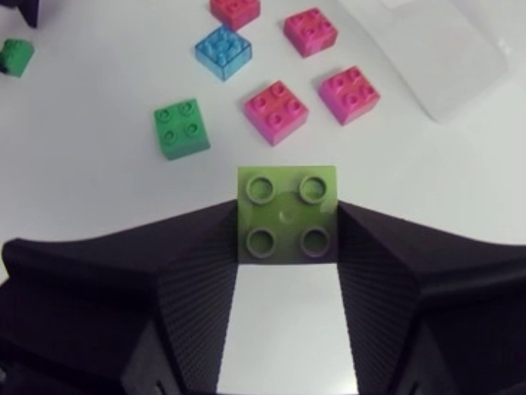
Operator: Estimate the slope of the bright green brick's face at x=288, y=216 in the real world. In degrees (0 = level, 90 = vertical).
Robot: 15°.
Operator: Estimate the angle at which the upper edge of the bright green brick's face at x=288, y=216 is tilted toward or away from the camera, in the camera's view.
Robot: Toward by 5°.
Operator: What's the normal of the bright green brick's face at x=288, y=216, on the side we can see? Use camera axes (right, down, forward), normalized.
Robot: x=-0.09, y=0.03, z=-1.00
